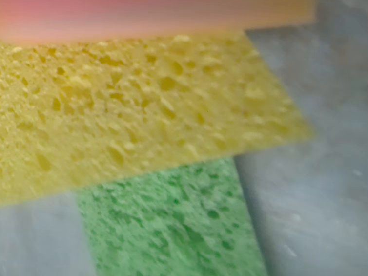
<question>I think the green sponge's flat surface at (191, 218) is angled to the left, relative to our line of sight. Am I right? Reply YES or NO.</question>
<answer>YES</answer>
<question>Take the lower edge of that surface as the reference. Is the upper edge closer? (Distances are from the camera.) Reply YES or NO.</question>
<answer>YES</answer>
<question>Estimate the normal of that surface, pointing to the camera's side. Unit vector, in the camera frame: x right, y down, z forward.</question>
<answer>(-0.22, 0.40, -0.89)</answer>
